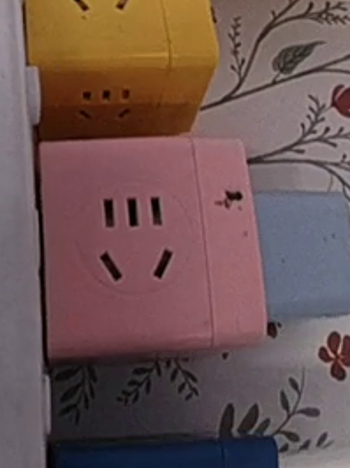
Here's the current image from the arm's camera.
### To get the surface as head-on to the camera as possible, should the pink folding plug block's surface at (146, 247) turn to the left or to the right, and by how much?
turn it 9 degrees to the left

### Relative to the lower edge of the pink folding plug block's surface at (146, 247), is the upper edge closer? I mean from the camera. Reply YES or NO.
NO

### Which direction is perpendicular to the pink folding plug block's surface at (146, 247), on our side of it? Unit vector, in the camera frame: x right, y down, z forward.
x=0.19, y=-0.25, z=-0.95

